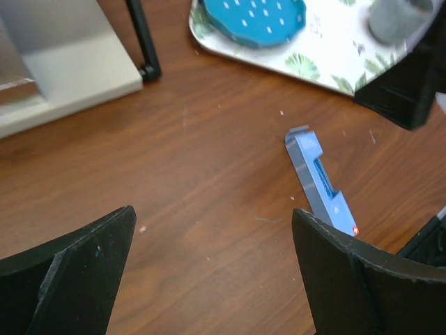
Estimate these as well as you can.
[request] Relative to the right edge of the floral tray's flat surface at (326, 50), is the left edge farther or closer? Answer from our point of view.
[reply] closer
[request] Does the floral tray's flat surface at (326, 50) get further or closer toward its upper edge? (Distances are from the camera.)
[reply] further
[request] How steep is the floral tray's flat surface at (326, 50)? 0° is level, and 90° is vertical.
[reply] 1 degree
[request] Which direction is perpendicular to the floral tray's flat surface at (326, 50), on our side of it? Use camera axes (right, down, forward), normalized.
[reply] (0.28, -0.30, -0.91)
